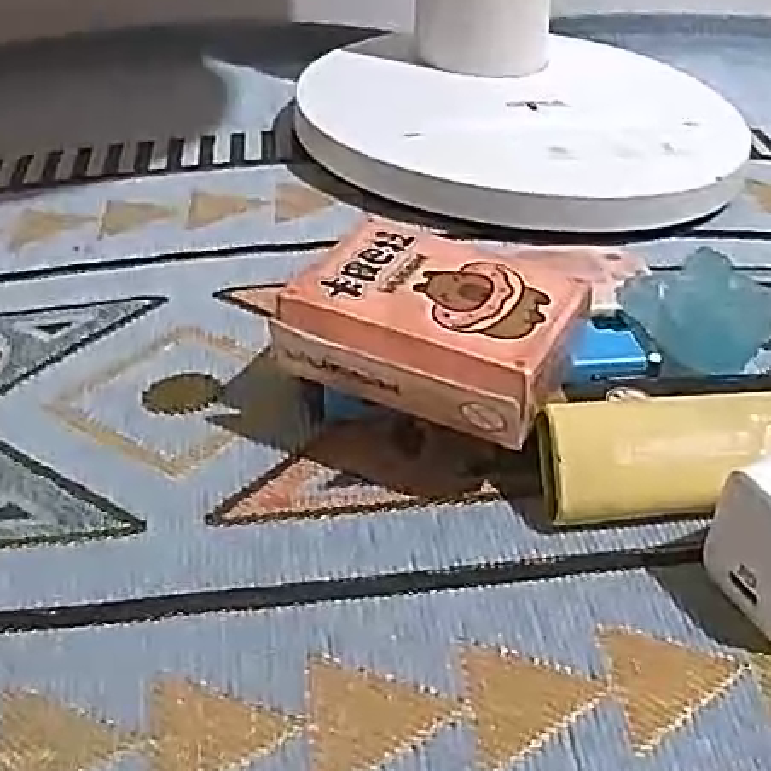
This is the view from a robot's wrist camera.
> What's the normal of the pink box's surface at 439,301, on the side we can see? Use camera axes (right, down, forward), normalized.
[0.03, -0.79, -0.62]
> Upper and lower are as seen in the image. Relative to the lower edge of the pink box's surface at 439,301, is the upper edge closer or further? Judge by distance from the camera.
further
